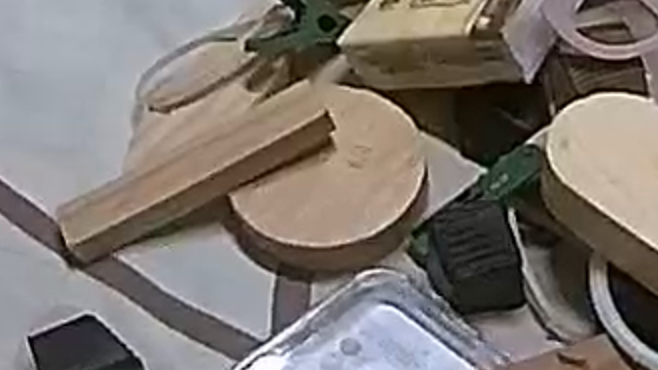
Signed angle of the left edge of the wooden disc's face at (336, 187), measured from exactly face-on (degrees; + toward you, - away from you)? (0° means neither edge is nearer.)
-7

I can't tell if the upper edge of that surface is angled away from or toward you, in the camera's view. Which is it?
away

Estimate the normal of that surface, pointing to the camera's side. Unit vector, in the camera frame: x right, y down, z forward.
x=-0.11, y=-0.53, z=-0.84

